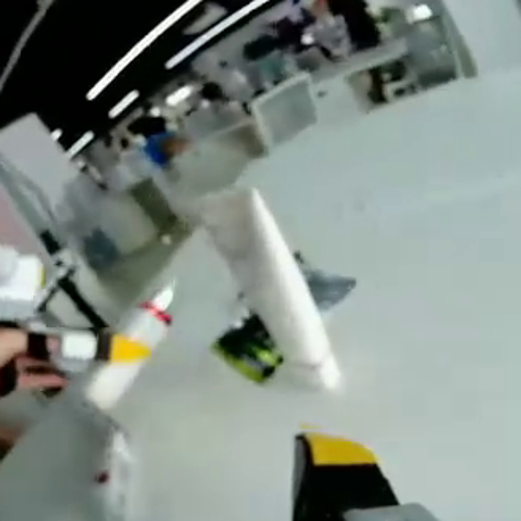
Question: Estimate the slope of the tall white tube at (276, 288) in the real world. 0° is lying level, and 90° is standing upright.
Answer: 89 deg

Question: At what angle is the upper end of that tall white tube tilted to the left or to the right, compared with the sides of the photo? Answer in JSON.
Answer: {"direction": "left", "degrees": 28}

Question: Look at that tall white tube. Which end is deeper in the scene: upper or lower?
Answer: Lower

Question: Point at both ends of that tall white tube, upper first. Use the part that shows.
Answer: (217, 189) and (325, 392)

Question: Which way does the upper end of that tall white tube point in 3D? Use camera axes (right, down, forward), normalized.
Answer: (-0.46, -0.79, -0.41)

